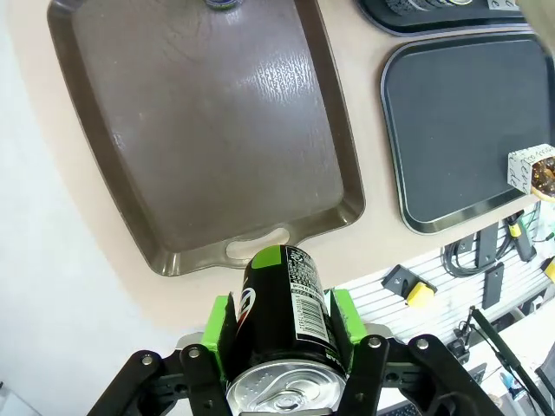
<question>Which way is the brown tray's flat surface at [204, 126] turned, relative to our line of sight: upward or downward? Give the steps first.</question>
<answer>Normal (right, down, forward): x=0.09, y=0.42, z=-0.90
Result: downward</answer>
